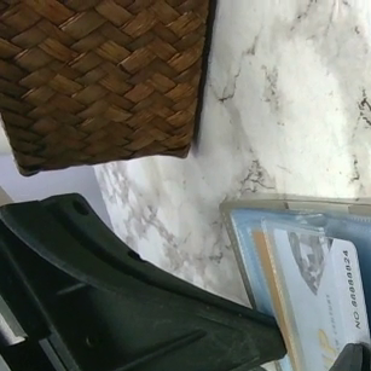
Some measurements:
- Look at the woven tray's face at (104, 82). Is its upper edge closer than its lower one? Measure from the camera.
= Yes
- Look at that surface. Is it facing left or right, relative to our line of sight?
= Right
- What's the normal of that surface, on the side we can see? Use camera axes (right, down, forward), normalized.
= (0.30, 0.80, -0.52)
